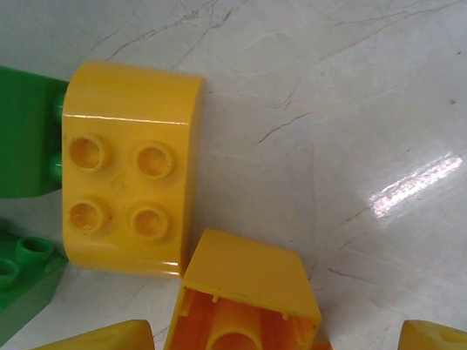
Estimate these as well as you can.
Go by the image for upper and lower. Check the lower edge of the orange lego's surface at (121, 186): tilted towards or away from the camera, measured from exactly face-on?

Away.

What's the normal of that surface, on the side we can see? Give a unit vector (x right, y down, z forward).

[-0.02, 0.15, -0.99]

